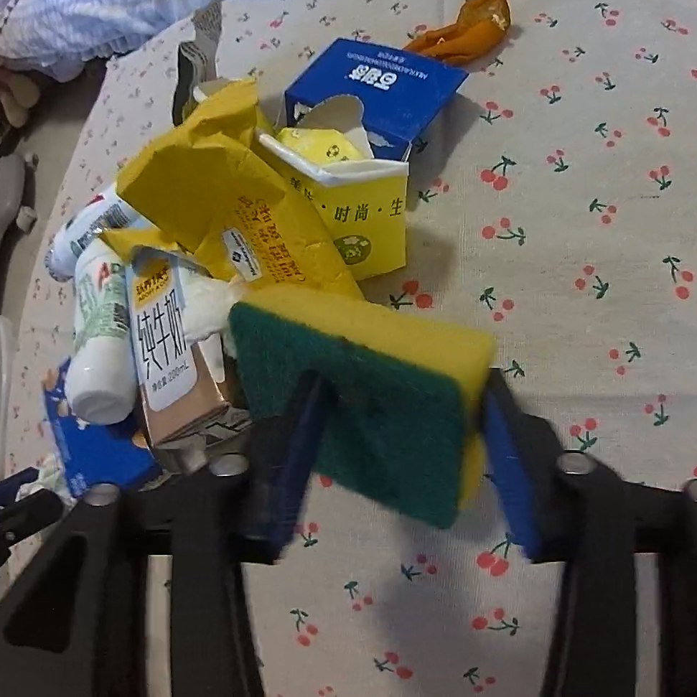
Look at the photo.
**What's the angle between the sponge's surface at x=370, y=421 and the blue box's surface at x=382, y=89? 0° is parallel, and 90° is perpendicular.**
41°

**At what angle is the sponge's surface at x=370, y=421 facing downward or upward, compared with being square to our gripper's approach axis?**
7° downward

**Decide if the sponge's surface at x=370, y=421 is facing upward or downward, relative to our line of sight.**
Downward

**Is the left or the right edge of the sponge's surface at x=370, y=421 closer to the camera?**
The right edge

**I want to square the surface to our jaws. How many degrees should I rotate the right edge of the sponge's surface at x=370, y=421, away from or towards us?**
Turn it 27° away from us

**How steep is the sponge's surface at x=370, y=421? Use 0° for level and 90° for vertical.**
41°

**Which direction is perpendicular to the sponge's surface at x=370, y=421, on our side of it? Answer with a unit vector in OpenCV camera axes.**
(-0.55, 0.46, -0.70)

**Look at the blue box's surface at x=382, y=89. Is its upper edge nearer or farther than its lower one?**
Farther

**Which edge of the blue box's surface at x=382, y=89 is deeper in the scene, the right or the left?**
The left edge

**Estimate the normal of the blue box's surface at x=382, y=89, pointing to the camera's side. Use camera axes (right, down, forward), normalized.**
(-0.41, -0.19, -0.89)

